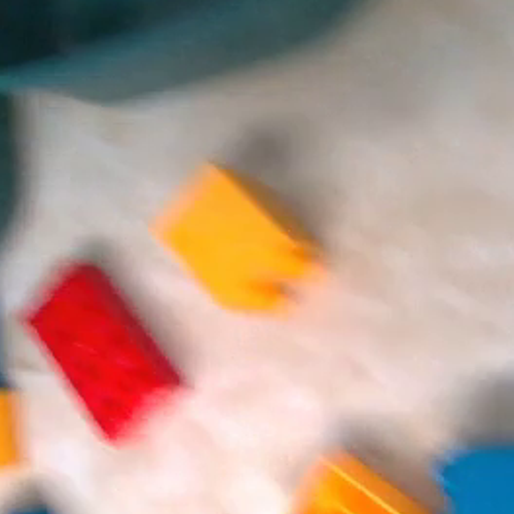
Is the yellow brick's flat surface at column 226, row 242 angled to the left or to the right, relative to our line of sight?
left
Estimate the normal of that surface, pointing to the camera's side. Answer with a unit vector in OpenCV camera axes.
(-0.44, -0.09, -0.89)
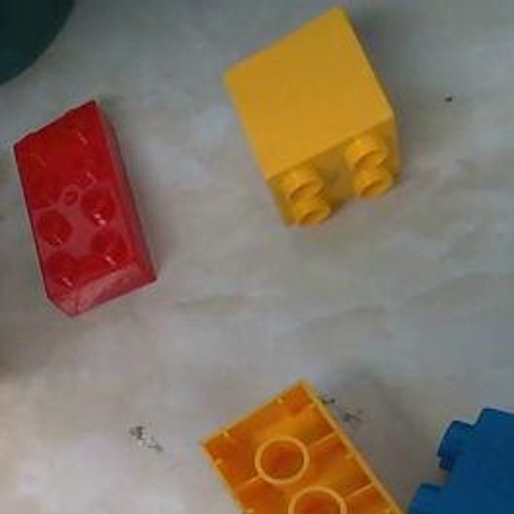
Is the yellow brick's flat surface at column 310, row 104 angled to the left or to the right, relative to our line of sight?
left
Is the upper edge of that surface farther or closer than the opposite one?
farther
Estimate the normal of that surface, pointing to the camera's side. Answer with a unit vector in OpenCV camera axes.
(-0.22, -0.39, -0.89)
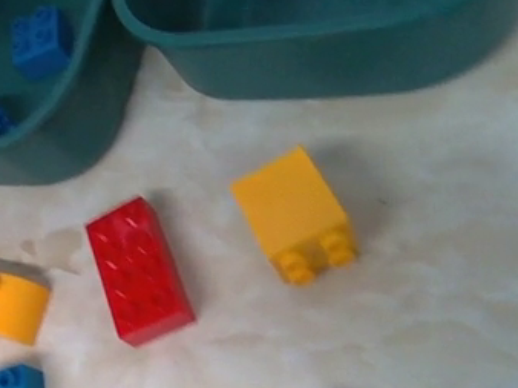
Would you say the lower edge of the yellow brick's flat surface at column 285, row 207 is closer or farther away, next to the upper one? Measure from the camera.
closer
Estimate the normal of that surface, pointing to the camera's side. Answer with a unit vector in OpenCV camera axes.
(-0.25, -0.44, -0.86)
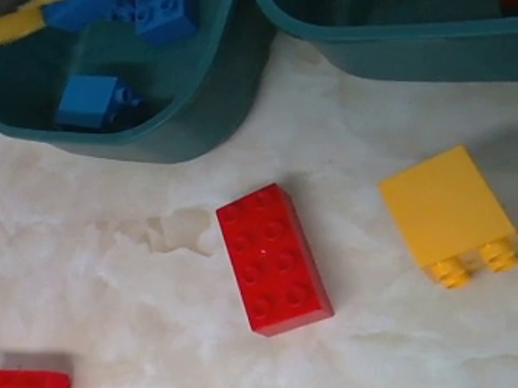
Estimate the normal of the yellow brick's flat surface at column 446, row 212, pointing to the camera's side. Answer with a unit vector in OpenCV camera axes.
(-0.39, -0.31, -0.87)
